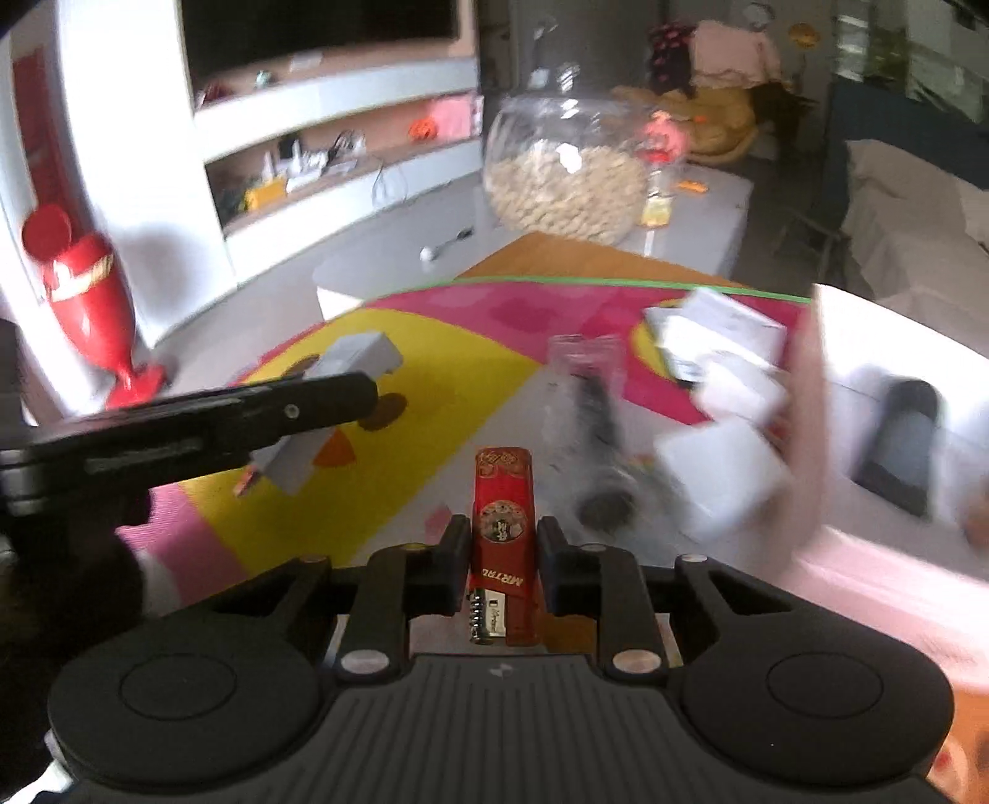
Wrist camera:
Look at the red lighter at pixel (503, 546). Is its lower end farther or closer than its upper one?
closer
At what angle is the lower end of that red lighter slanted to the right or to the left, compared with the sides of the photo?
to the left by 2°
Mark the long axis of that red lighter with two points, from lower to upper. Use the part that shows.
(499, 645) and (507, 446)
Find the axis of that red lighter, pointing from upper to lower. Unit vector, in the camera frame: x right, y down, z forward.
(-0.05, 0.84, -0.54)
